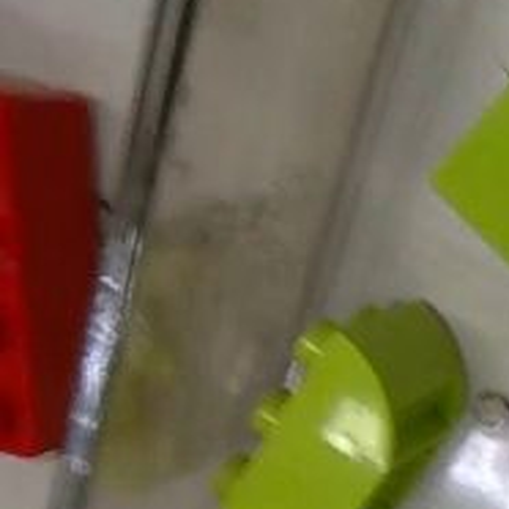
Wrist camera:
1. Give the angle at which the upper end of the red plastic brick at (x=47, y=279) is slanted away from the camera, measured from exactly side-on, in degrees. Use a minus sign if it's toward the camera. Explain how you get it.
Ends: upper (x=68, y=93); lower (x=26, y=456)
Axis, lower to upper (right, down, forward): [0.21, -0.98, -0.04]
Result: -6
